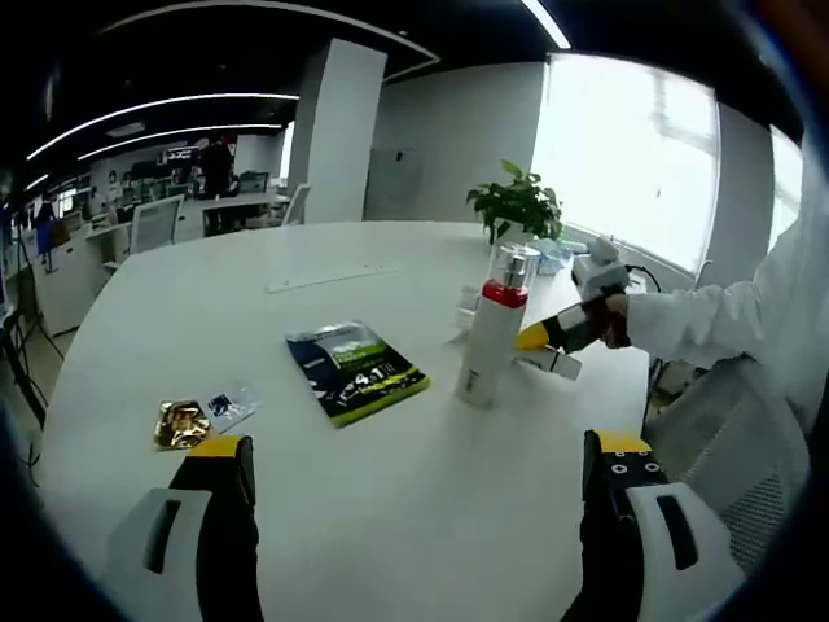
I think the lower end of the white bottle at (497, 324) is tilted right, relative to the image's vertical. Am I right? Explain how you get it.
Ends: lower (468, 403); upper (520, 245)
Result: No

